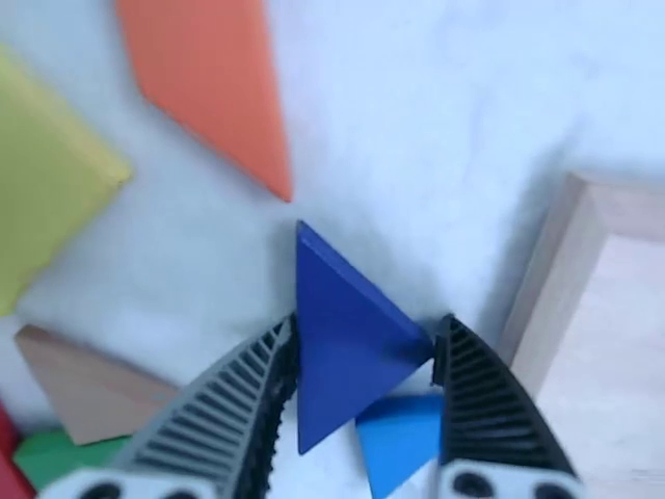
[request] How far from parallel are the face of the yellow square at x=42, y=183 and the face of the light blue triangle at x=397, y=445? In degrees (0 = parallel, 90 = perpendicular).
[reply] 3 degrees.
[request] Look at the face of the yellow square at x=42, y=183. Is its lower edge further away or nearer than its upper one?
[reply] Further away.
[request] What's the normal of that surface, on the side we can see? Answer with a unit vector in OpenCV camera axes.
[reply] [-0.03, 0.40, -0.92]
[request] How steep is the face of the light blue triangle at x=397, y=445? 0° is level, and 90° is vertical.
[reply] 1 degree.
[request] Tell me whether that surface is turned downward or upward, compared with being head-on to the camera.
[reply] Downward.
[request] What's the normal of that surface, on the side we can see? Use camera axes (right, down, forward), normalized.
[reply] [0.01, 0.40, -0.92]
